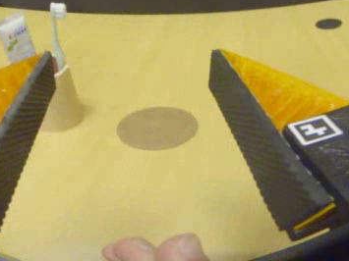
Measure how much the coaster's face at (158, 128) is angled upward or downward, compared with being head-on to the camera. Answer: Upward by 45°
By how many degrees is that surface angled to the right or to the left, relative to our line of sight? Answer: To the left by 8°
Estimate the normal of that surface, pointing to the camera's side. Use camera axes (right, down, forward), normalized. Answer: (-0.08, -0.69, -0.71)
